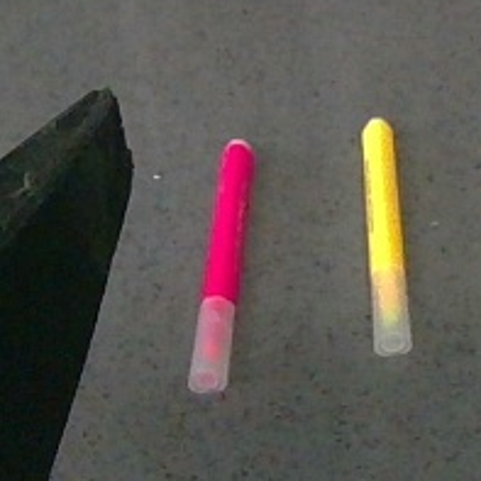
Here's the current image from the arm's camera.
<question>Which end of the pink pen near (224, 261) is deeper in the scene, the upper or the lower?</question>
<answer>Upper.</answer>
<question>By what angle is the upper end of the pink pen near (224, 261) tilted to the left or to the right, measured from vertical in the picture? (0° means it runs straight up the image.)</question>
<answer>Right by 8 degrees.</answer>
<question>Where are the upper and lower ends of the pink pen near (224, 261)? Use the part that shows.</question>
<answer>(240, 140) and (206, 392)</answer>
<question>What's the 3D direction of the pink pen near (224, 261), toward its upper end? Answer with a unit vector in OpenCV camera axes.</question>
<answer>x=0.07, y=-0.76, z=0.64</answer>
